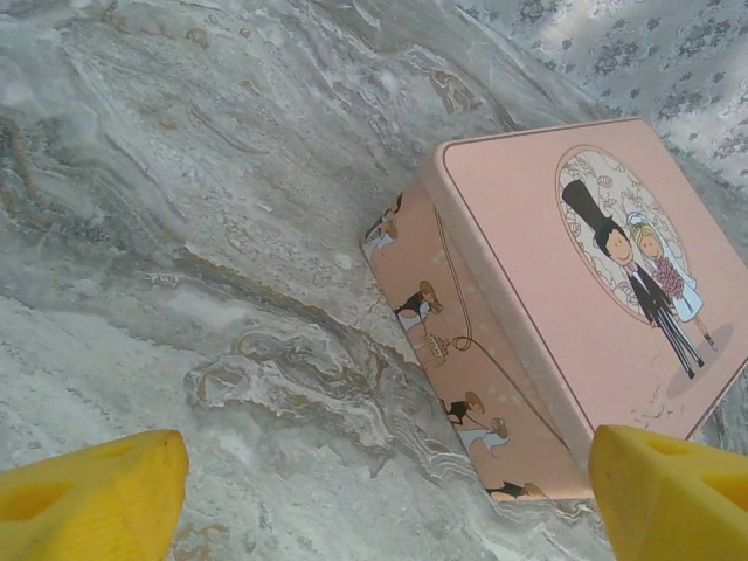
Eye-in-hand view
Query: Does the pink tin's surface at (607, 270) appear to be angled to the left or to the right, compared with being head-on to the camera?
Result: to the right
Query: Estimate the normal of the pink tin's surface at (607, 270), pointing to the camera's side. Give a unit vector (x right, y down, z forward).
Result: (0.46, -0.39, -0.80)
